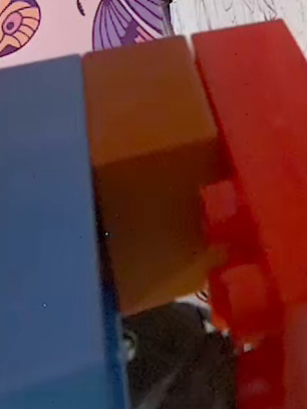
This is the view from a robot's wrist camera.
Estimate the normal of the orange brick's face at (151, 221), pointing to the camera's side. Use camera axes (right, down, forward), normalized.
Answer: [0.12, 0.58, -0.80]
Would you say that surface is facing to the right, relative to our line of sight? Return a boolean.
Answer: true
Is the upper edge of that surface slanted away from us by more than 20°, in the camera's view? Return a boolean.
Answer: false
